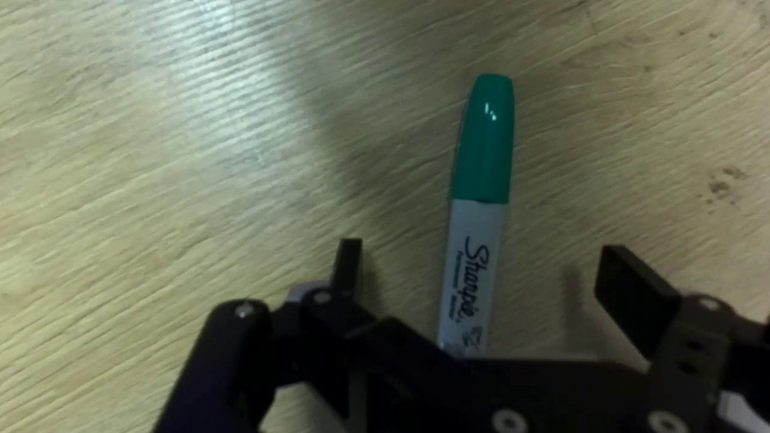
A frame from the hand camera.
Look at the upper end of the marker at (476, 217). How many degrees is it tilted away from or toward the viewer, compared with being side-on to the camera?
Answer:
Toward by 3°.
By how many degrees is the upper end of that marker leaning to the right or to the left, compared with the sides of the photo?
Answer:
Right by 8°.
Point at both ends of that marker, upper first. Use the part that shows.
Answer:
(496, 74) and (457, 356)
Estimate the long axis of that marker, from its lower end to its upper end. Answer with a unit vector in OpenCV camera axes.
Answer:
[0.12, -0.99, -0.07]
